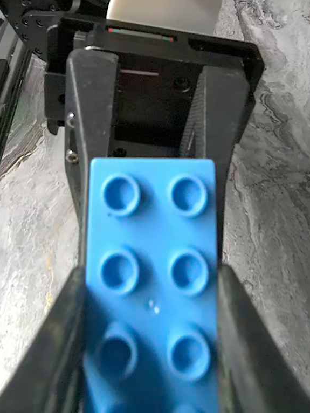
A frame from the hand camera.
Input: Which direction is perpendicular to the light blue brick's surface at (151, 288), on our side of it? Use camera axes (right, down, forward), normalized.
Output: [0.07, -0.04, -1.00]
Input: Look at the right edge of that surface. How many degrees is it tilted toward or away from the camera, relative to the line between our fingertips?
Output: away by 4°
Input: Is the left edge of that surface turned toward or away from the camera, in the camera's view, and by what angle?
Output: toward by 4°
